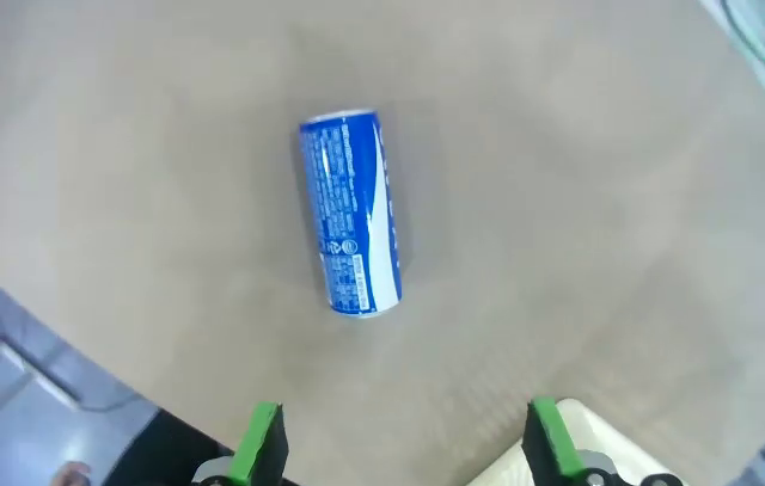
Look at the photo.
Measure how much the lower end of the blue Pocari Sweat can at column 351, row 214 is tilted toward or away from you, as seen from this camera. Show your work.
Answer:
Ends: lower column 364, row 316; upper column 339, row 111
Axis, upper to lower (right, down, forward): [0.10, 0.96, 0.25]
Result: 11 degrees away from me
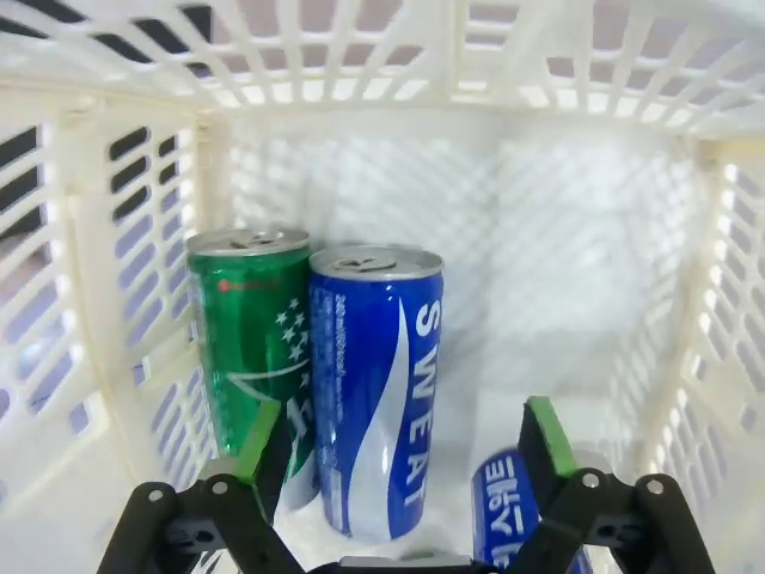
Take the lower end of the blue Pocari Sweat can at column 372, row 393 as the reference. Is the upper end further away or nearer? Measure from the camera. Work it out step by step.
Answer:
Ends: upper column 375, row 245; lower column 370, row 541
Axis, lower to upper (right, down, forward): [0.02, -0.96, -0.27]
Result: Nearer
